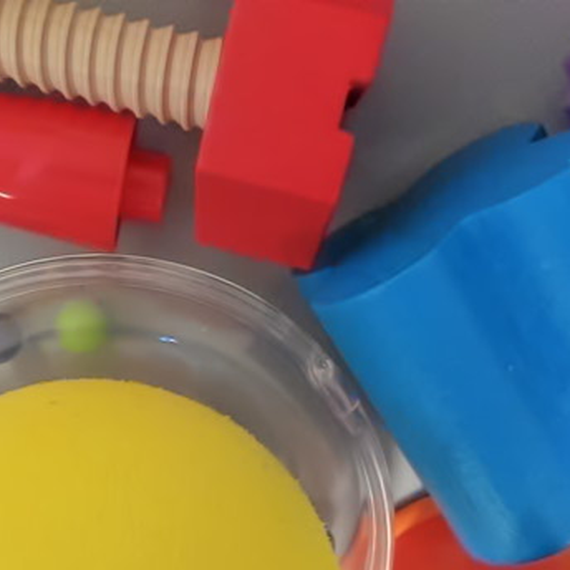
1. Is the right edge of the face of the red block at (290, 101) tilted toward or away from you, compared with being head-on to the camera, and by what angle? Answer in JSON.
{"direction": "toward", "degrees": 4}
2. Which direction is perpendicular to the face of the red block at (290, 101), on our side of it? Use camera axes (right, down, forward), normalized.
[-0.08, 0.29, -0.95]
